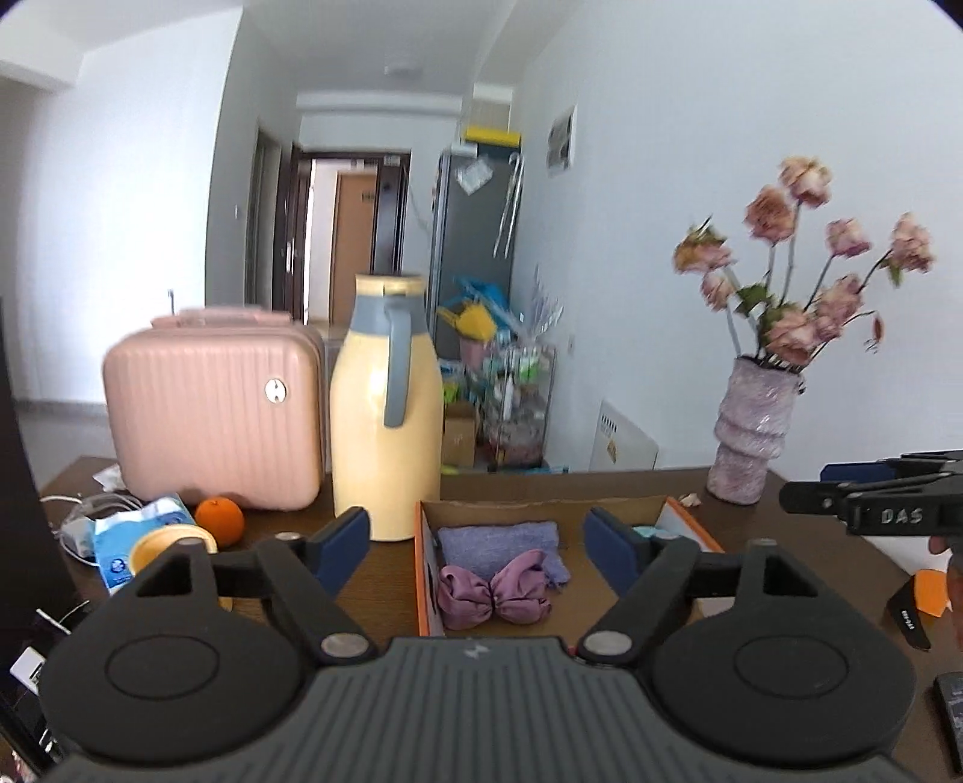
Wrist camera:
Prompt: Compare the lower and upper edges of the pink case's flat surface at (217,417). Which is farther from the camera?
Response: the lower edge

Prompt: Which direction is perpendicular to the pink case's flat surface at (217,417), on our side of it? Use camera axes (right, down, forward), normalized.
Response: [0.25, 0.31, -0.92]

